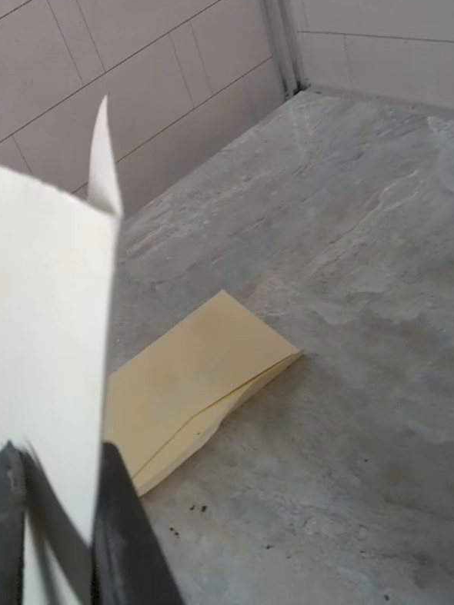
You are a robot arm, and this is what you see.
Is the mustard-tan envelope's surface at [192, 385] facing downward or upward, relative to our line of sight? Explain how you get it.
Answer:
Normal (right, down, forward): x=-0.24, y=-0.67, z=-0.70
Result: Up.
